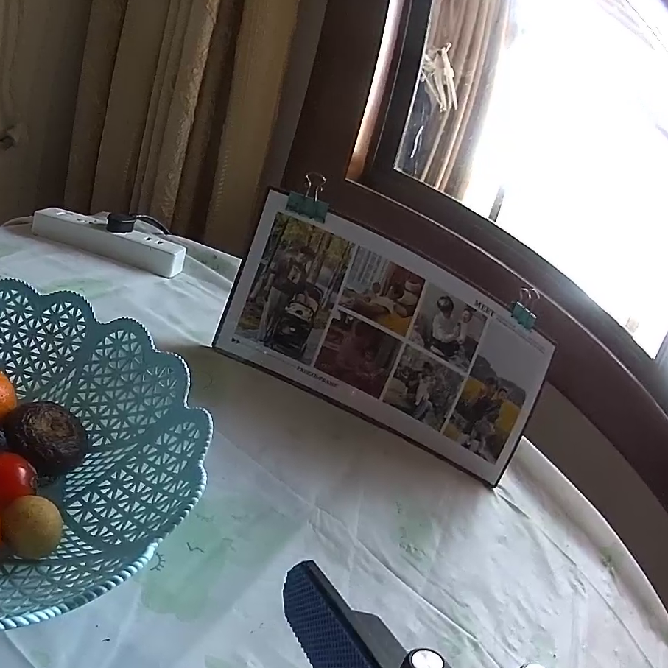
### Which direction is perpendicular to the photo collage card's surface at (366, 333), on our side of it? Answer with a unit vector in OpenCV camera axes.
(0.13, 0.06, -0.99)

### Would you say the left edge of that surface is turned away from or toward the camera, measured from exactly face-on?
toward the camera

